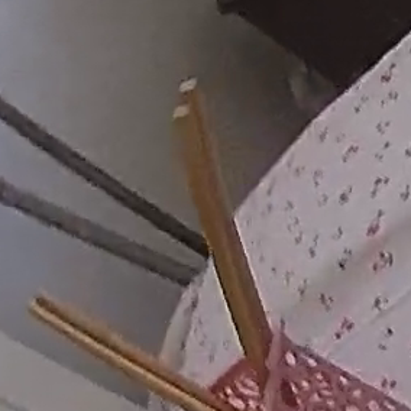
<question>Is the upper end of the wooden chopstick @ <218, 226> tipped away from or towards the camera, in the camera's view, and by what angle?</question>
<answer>Towards the camera by 20°.</answer>
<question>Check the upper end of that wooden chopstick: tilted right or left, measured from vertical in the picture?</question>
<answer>Left.</answer>
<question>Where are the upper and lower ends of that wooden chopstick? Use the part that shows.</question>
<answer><180, 83> and <268, 366></answer>
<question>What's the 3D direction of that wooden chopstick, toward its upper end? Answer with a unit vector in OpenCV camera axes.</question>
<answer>(-0.32, -0.90, -0.30)</answer>
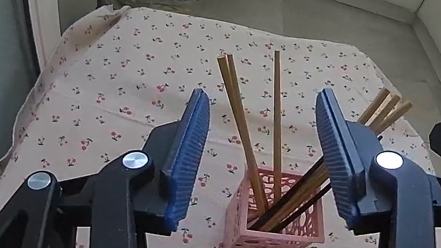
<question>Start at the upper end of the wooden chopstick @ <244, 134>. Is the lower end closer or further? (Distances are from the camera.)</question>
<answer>Further.</answer>
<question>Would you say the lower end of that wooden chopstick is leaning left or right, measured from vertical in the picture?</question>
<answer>Right.</answer>
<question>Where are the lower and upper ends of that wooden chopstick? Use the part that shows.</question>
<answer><265, 213> and <224, 55></answer>
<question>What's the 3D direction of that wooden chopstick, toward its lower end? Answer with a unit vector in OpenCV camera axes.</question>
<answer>(0.23, 0.88, 0.41)</answer>
